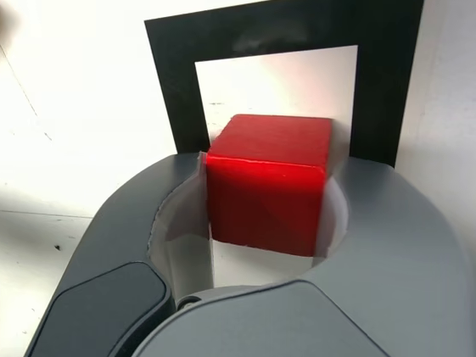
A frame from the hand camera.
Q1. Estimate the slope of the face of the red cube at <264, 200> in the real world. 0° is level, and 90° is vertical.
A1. 9 degrees

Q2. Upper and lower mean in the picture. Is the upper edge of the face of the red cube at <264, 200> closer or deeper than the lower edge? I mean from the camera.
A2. closer

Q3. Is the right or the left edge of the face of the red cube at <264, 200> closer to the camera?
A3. right

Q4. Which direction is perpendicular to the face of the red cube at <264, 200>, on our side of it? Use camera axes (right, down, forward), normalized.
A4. [-0.28, 0.44, -0.85]

